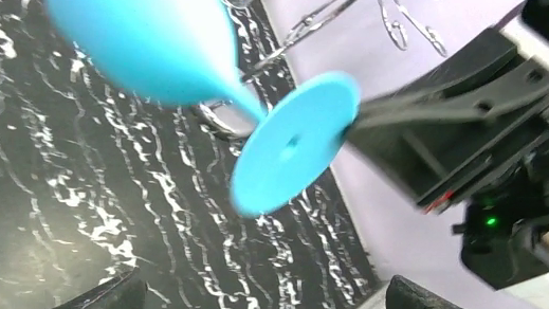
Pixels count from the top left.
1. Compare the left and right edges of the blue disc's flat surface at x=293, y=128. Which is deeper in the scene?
the right edge
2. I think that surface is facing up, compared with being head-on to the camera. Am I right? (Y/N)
N
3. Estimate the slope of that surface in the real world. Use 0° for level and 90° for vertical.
59°
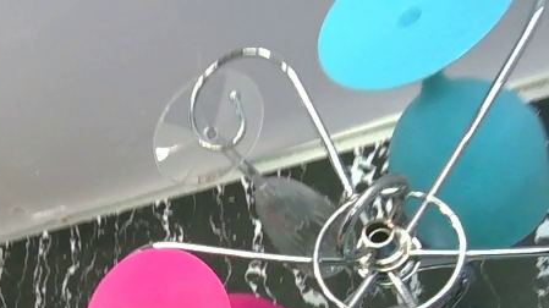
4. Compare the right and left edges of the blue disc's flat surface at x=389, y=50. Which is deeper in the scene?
the left edge
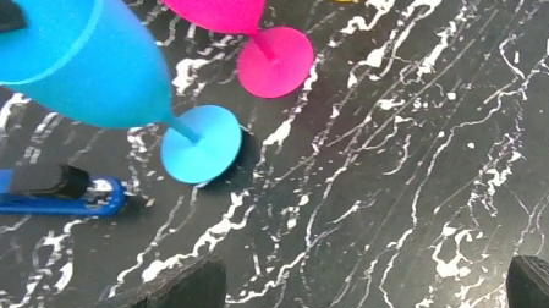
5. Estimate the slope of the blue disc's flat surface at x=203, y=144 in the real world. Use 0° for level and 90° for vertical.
4°
